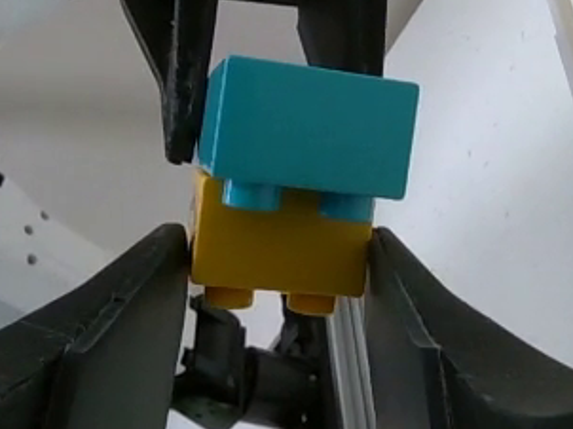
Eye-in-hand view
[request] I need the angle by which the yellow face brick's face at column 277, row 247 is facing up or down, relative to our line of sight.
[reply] 16 deg down
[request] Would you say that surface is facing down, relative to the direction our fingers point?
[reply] No
